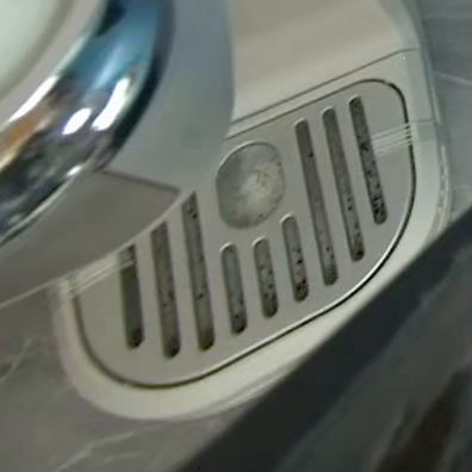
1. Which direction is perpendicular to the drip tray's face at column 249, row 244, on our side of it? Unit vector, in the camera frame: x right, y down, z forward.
[-0.39, -0.18, -0.90]
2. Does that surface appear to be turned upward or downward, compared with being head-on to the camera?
Up
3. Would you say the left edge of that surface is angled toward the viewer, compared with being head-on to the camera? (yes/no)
No
